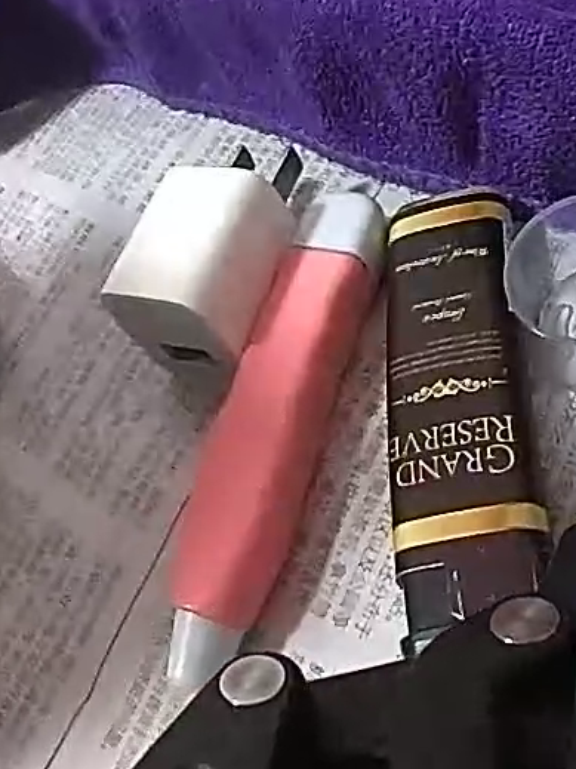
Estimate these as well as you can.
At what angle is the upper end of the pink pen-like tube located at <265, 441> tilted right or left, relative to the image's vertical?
right by 19 degrees
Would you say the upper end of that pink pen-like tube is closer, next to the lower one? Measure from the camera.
no
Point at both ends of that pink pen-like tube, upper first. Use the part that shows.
<362, 195> and <194, 694>
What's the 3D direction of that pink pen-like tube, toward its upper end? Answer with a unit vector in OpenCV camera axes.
x=0.36, y=-0.88, z=0.32
